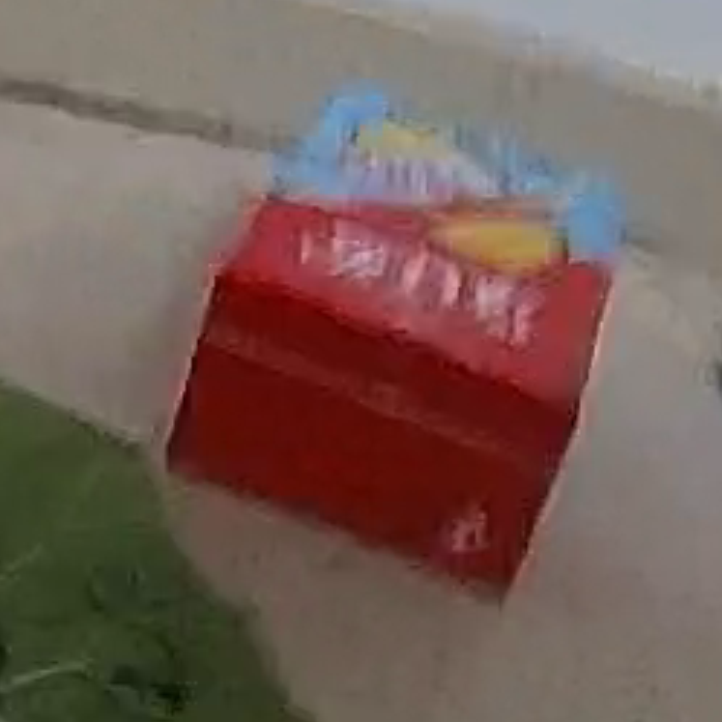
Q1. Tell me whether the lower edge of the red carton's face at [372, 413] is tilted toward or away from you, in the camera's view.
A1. away

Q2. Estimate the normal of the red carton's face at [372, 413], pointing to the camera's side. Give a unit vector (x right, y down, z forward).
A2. [-0.17, 0.37, -0.91]

